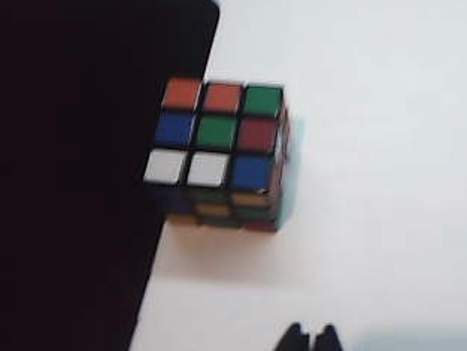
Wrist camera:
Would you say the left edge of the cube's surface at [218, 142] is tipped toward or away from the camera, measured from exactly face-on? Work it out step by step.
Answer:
Normal (right, down, forward): x=-0.14, y=-0.39, z=-0.91
Result: away
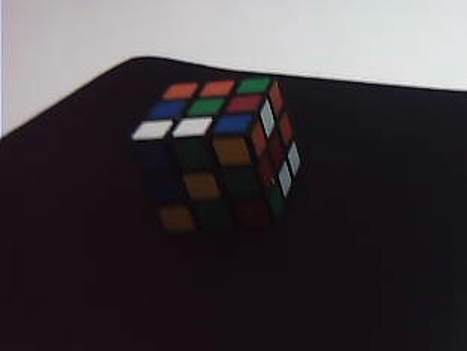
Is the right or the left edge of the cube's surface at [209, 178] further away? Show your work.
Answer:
Normal (right, down, forward): x=-0.25, y=0.59, z=-0.77
Result: left
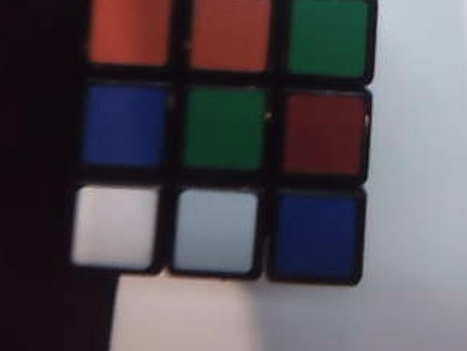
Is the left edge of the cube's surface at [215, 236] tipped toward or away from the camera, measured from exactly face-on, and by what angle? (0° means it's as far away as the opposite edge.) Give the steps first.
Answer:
Normal (right, down, forward): x=-0.09, y=0.25, z=-0.96
Result: 7 deg away
